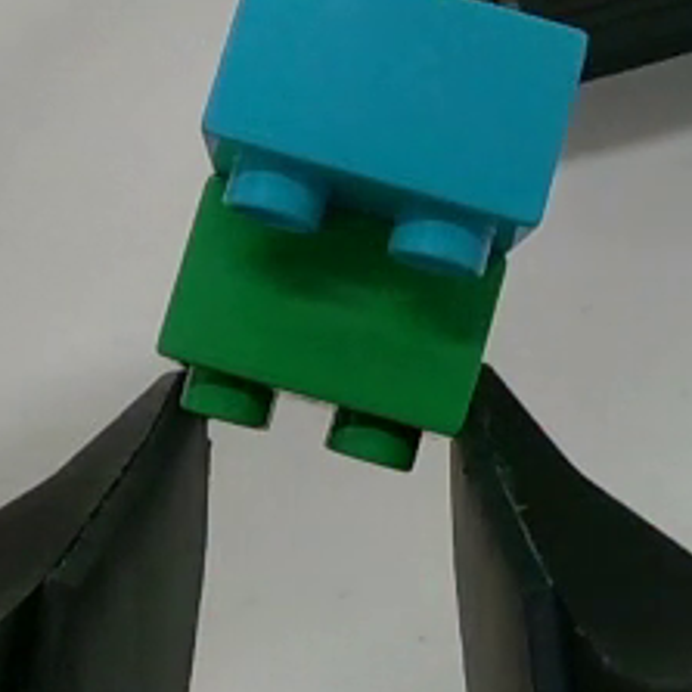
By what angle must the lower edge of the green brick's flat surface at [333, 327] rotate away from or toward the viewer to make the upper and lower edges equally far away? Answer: turn it 1 deg toward the viewer
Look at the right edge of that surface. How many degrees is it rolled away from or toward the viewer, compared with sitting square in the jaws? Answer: 4 deg away from the viewer
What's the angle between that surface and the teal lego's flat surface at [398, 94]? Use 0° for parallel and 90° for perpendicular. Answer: 6 deg
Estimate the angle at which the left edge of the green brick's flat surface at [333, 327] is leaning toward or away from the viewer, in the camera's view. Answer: 2 deg toward the viewer
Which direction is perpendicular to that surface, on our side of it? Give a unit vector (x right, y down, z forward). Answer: [0.05, 0.03, -1.00]
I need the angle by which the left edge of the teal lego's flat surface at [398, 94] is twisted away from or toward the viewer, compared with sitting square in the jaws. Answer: 5 deg toward the viewer
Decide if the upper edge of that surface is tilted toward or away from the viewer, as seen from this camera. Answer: away from the viewer
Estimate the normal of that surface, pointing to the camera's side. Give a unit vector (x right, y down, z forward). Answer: [0.05, -0.07, -1.00]
